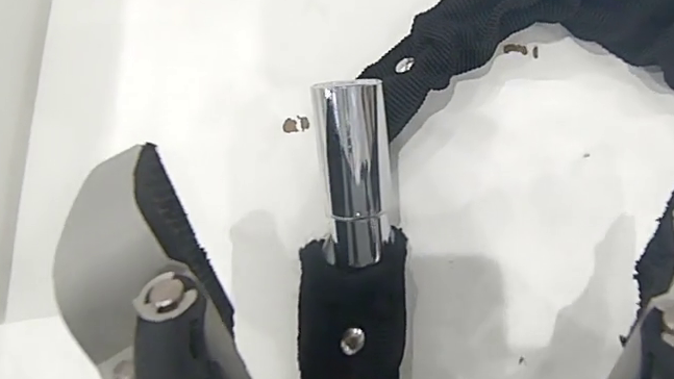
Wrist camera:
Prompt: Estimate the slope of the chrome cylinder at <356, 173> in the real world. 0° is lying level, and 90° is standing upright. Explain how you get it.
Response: Ends: lower <365, 266>; upper <348, 80>
Axis, upper to lower (right, down, forward): [0.10, 0.98, 0.17]
Up: [-0.27, -0.22, -0.94]
Result: 24°

